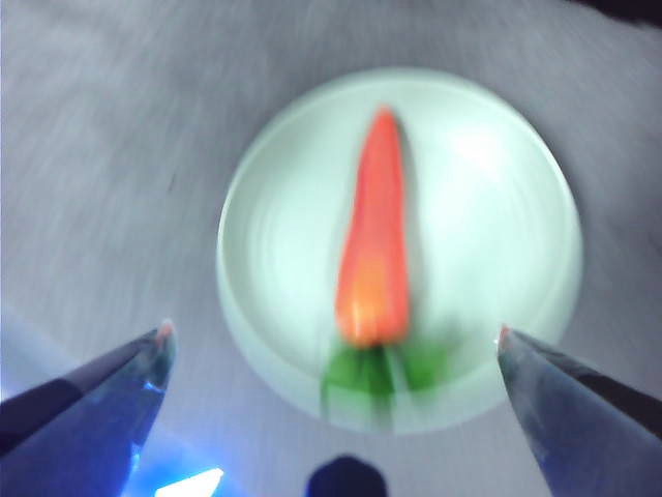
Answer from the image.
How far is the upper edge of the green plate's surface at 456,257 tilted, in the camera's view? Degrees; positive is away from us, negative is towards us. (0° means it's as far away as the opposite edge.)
7
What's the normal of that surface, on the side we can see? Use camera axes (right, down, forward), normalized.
x=-0.25, y=-0.14, z=-0.96
